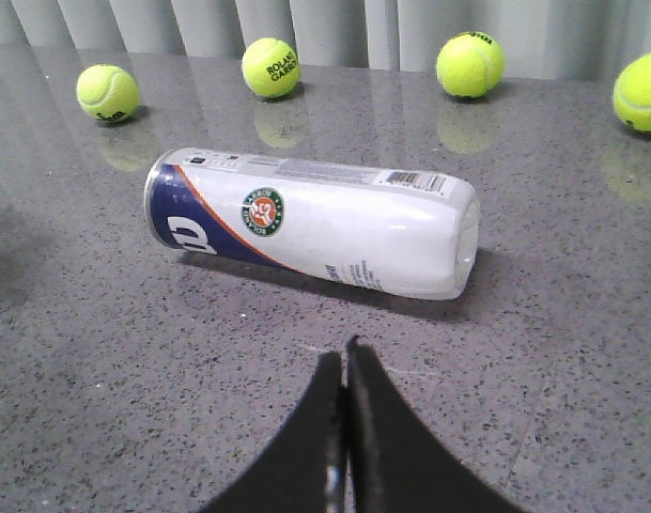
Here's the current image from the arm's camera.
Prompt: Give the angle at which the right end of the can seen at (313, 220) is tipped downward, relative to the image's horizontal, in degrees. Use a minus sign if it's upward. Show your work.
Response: Ends: right (476, 248); left (144, 191)
Result: 10

